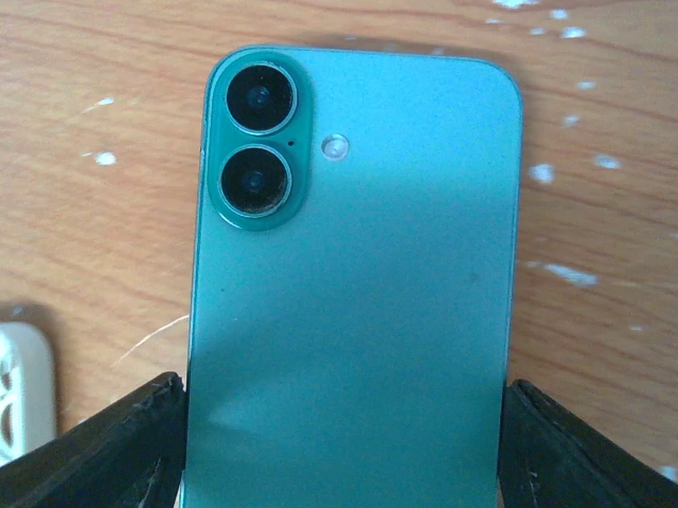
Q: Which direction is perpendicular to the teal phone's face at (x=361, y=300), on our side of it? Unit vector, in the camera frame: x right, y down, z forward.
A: x=-0.02, y=0.01, z=-1.00
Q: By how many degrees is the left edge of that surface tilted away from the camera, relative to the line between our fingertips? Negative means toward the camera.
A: 0
